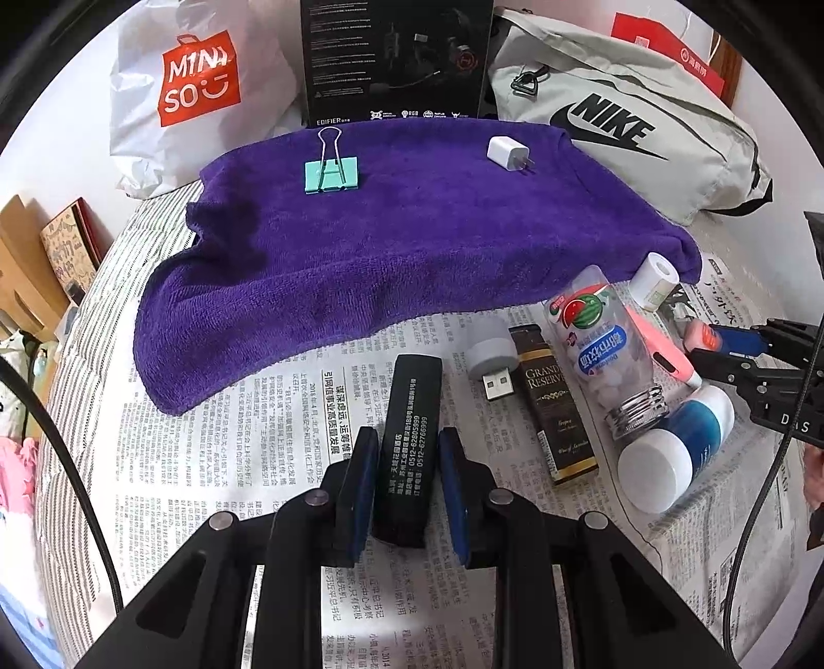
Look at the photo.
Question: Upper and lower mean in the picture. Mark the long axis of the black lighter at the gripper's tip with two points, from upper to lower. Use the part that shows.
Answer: [420, 354] and [397, 546]

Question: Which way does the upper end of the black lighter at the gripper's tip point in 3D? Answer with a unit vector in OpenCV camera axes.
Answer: x=0.11, y=-0.81, z=0.57

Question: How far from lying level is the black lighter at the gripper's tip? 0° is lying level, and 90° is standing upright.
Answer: 2 deg

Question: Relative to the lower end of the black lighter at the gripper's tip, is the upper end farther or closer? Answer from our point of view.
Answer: Farther

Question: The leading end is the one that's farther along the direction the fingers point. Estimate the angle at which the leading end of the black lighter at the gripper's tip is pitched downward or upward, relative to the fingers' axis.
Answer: 44 deg up

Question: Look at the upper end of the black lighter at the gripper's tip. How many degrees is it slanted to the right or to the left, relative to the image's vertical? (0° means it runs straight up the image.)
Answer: 7 deg right

